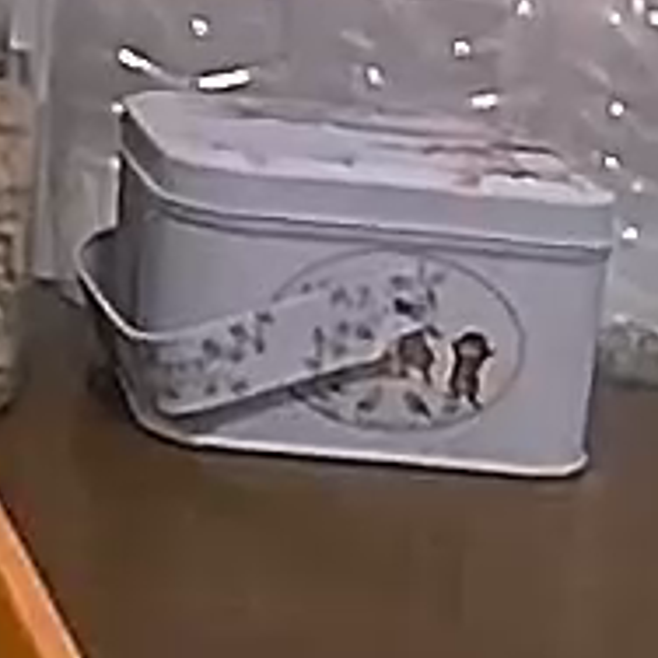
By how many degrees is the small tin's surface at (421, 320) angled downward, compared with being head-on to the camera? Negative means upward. 15
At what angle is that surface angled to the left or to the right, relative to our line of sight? to the right by 19 degrees
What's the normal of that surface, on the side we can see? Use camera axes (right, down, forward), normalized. x=0.29, y=0.24, z=-0.93
